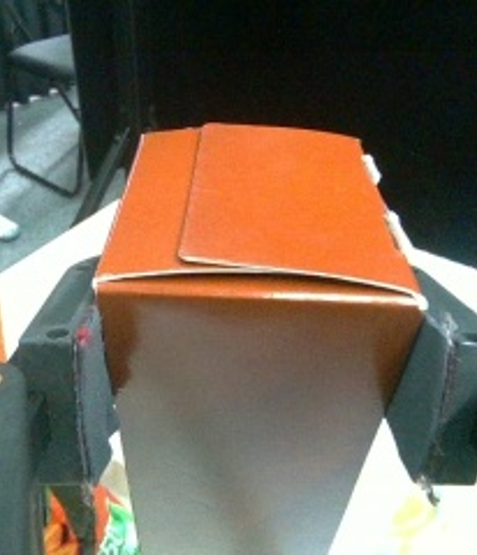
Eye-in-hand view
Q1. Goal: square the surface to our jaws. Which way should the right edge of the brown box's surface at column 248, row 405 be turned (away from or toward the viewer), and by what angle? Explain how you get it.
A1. Normal (right, down, forward): (0.02, 0.57, -0.82)
Line between the fingertips: (1.00, 0.00, 0.09)
Result: Turn it 3° away from the viewer

